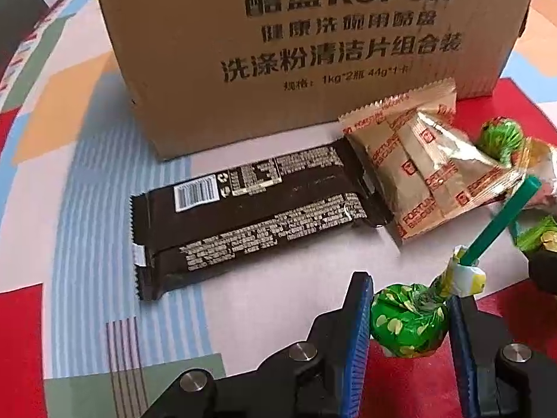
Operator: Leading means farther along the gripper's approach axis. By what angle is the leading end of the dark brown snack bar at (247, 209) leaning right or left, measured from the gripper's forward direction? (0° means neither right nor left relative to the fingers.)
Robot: Right by 62 degrees.
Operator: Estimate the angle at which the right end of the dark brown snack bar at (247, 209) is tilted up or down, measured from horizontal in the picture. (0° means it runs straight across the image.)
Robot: Up by 20 degrees.
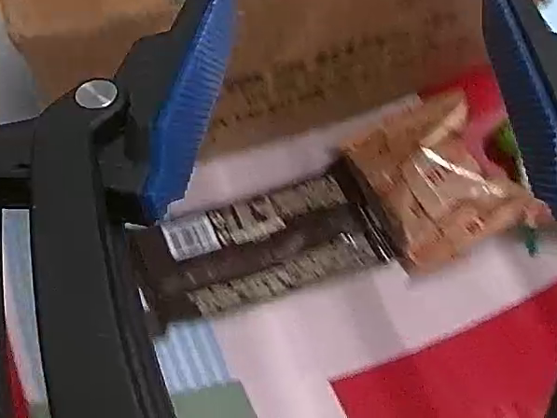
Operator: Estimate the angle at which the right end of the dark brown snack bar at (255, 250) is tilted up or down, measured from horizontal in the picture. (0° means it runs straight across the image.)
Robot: Up by 17 degrees.
